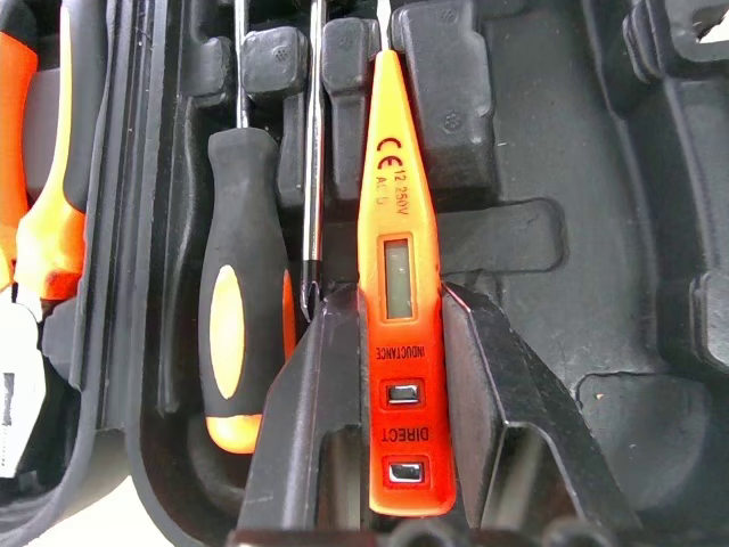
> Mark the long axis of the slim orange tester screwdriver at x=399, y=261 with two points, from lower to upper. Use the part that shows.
x=415, y=516 and x=381, y=0
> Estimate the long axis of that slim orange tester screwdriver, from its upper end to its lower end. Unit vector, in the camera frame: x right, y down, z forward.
(0.04, 0.95, -0.30)
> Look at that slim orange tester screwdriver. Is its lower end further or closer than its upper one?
Closer.
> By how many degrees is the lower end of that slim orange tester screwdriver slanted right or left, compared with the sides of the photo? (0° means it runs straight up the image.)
4° right.
